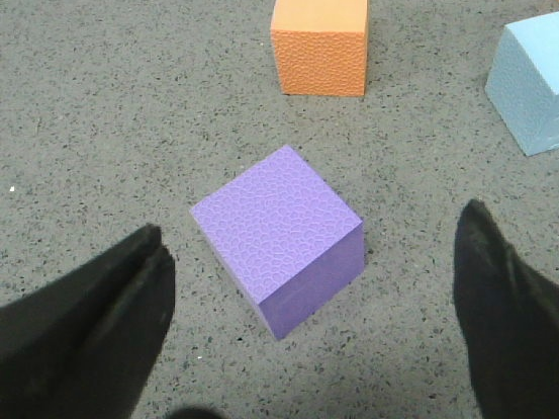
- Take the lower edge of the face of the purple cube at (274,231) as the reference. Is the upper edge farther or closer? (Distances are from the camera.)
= Farther.
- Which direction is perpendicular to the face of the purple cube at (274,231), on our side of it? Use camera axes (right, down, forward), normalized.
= [-0.14, -0.48, -0.87]
